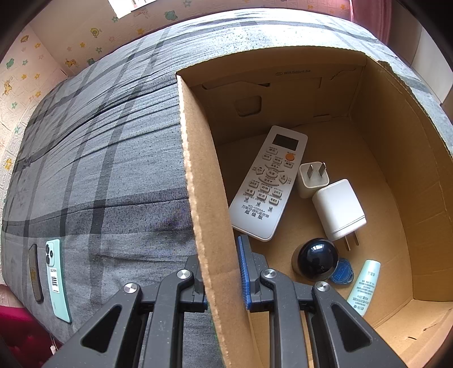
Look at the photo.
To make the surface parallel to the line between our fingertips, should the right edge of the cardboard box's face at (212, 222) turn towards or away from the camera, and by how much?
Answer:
turn it 62° towards the camera
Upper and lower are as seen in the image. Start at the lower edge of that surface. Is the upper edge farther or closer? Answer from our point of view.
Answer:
farther
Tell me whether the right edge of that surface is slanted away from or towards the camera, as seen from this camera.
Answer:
away from the camera
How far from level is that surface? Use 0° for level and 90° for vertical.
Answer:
76°
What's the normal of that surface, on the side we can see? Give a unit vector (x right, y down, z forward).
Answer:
(0.90, -0.36, -0.26)
